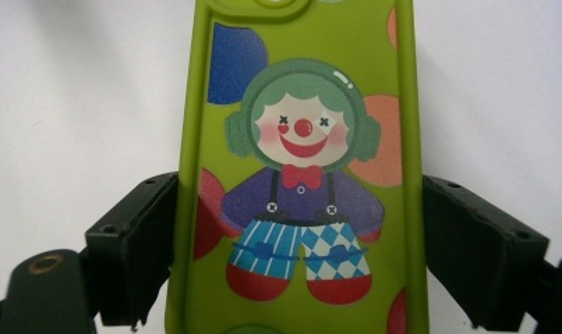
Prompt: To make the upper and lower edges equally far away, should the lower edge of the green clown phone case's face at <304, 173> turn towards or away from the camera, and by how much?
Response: turn it away from the camera by 7°

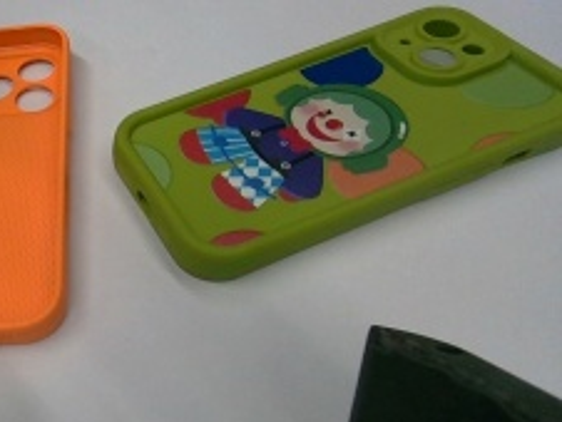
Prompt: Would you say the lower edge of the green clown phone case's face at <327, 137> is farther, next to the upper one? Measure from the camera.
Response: no

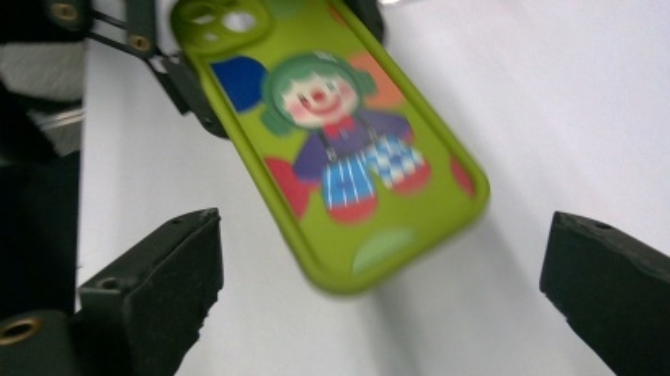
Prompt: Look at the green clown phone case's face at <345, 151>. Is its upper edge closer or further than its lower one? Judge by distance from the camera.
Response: further

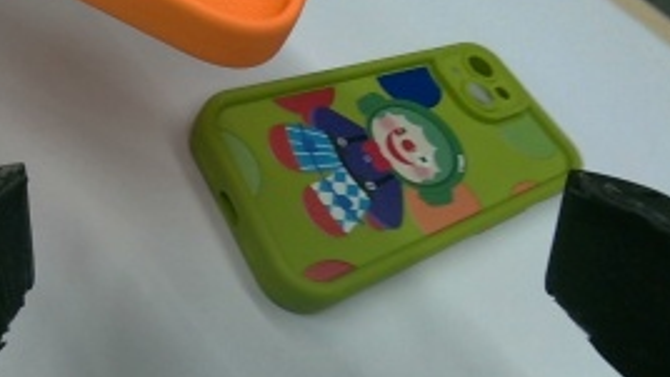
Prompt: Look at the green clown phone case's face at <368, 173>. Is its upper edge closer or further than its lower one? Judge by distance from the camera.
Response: further

